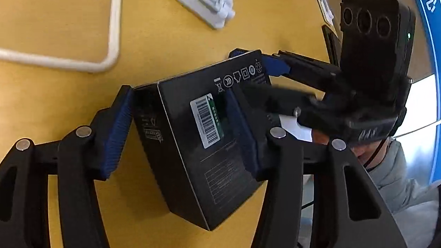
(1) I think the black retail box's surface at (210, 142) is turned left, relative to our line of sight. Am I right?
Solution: No.
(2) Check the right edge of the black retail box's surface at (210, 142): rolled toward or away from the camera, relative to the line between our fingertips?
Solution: Away from the camera.
